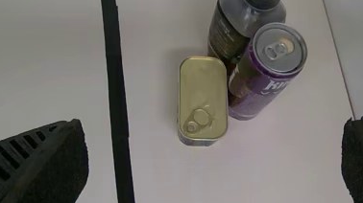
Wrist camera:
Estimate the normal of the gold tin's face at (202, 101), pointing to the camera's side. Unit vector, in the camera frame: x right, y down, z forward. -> [0.07, -0.28, -0.96]
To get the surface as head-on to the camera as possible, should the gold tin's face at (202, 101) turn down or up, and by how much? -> Turn it 16 degrees down.
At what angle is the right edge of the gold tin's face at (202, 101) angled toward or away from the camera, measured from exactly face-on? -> 7 degrees away.
